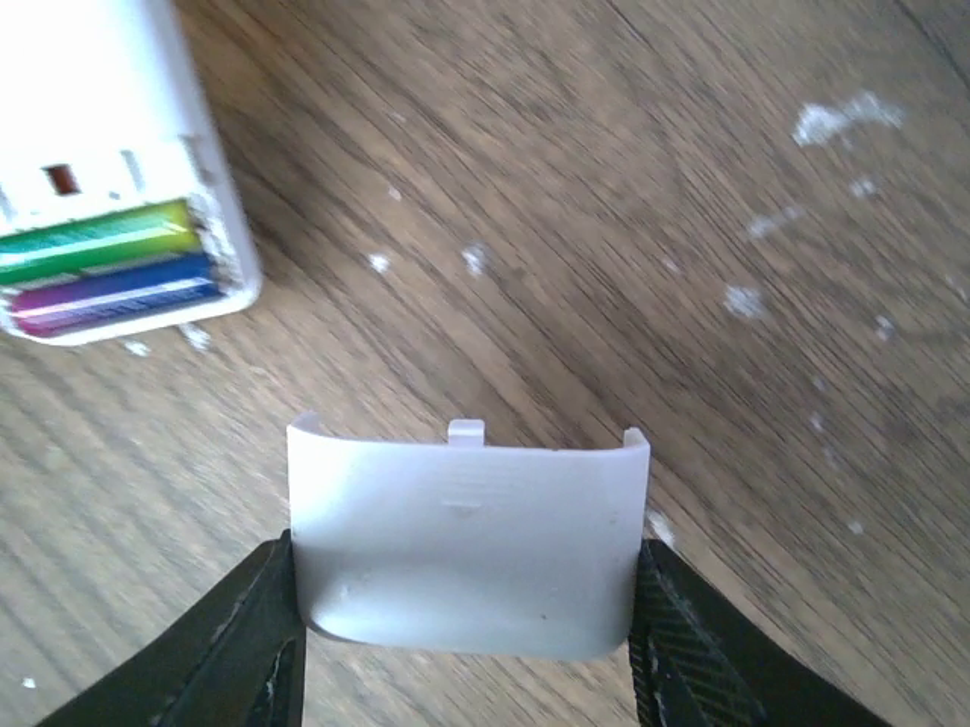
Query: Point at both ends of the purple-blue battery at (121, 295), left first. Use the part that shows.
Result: (13, 321) and (214, 273)
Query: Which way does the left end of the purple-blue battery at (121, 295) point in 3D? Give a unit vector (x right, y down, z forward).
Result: [-0.97, 0.23, -0.03]
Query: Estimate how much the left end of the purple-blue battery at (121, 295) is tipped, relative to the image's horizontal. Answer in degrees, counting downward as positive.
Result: 13
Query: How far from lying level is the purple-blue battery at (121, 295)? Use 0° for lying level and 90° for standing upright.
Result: 8°
